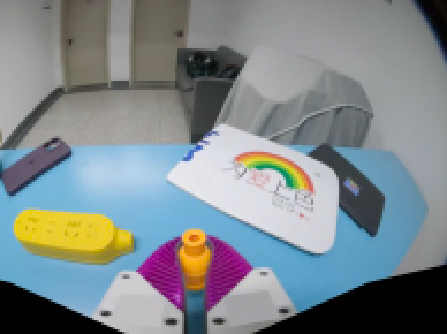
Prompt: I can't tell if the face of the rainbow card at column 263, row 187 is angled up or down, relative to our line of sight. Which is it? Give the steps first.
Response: Normal (right, down, forward): [0.13, -0.76, -0.64]
Result: up

